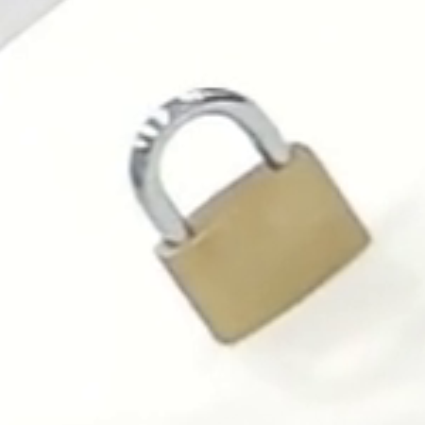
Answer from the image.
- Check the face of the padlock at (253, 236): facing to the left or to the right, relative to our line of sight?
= right
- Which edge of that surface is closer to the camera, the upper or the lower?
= upper
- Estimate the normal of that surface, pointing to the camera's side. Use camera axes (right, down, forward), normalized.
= (0.35, 0.19, -0.92)
